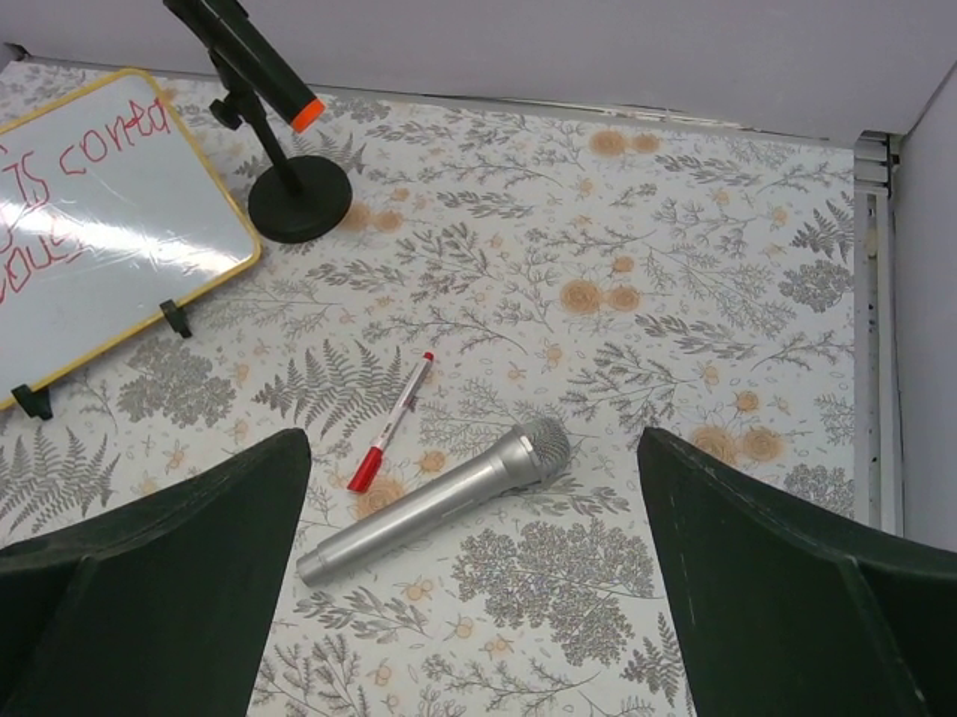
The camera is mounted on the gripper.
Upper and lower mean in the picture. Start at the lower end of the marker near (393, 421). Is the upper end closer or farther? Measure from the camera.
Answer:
Farther.
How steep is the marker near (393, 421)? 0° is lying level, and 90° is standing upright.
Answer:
2°.
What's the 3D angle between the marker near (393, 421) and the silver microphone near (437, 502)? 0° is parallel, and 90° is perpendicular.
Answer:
41°.
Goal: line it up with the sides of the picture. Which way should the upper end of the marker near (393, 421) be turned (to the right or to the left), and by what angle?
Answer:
Turn it left by 29°.
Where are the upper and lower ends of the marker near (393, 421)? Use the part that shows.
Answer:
(431, 353) and (355, 492)
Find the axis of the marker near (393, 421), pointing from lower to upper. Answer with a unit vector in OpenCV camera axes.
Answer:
[0.41, -0.82, 0.41]
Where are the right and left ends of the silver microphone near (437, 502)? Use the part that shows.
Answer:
(566, 435) and (299, 574)
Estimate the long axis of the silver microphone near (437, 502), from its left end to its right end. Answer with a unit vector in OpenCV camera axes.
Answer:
[0.89, -0.46, 0.04]
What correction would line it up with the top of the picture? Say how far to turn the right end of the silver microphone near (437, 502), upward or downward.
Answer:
Turn it down by 27°.
